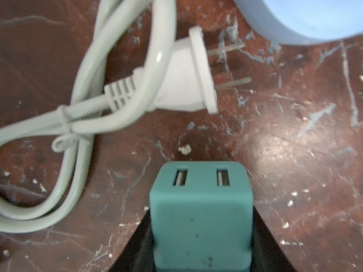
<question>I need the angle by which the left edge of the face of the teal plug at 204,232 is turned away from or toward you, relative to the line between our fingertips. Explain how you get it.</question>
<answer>Normal (right, down, forward): x=-0.16, y=0.33, z=-0.93
Line between the fingertips: x=0.99, y=0.00, z=-0.12
Result: 2° away</answer>
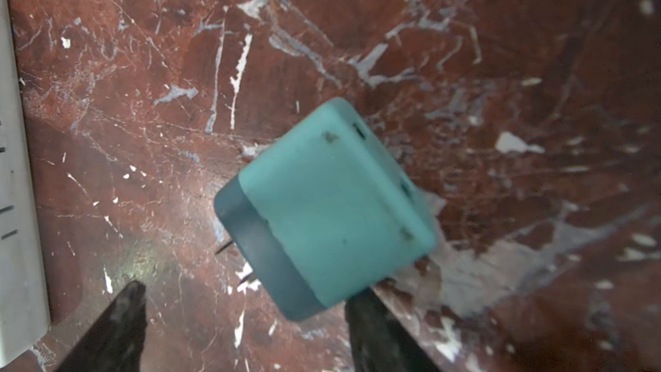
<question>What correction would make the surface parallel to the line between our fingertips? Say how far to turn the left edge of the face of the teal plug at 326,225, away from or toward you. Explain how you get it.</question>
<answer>Normal (right, down, forward): x=-0.12, y=0.31, z=-0.94
Line between the fingertips: x=0.96, y=-0.03, z=0.27
Result: turn it 22° toward me</answer>
